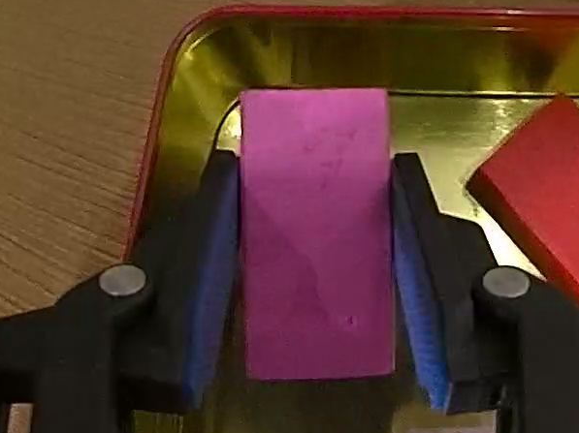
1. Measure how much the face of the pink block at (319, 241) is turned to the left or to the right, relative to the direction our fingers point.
0 degrees
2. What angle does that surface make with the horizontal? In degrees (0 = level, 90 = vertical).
13 degrees
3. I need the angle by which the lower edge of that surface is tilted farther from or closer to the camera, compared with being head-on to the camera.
Farther from the camera by 4 degrees
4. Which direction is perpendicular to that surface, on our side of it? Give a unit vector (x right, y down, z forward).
x=-0.03, y=0.02, z=-1.00
